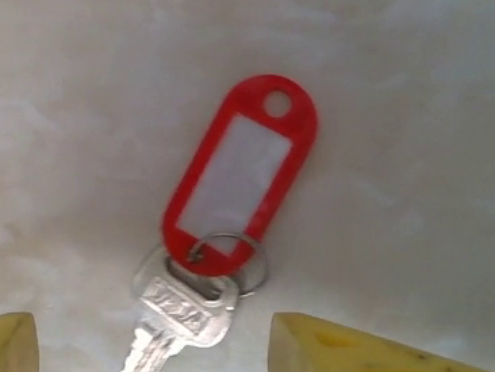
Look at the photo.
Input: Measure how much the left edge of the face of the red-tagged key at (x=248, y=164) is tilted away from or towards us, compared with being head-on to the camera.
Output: 9° away
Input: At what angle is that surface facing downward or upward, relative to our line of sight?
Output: 4° down
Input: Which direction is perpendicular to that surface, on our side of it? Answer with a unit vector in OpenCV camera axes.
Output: x=-0.15, y=0.11, z=-0.98
